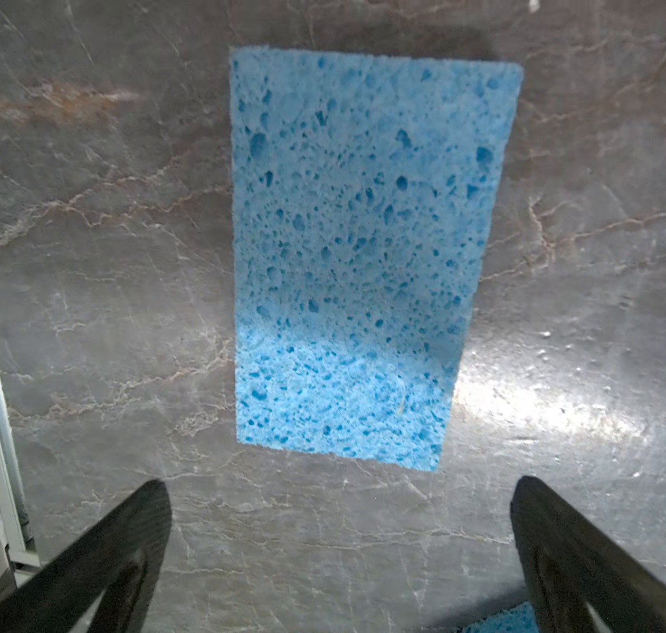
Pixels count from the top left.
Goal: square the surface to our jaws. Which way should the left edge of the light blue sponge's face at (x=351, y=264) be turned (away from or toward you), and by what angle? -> Turn it toward me by 6 degrees
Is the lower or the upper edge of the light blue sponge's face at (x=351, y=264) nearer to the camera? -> The upper edge
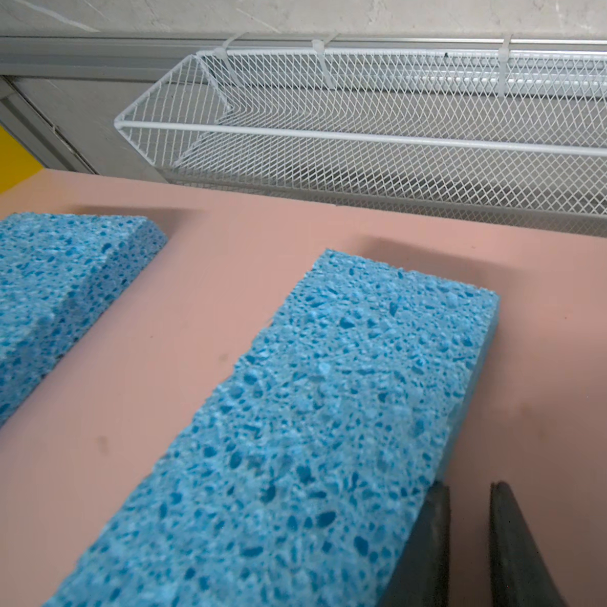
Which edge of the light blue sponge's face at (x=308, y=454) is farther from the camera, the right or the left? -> The left edge
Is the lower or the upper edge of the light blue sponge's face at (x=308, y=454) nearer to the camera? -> The lower edge
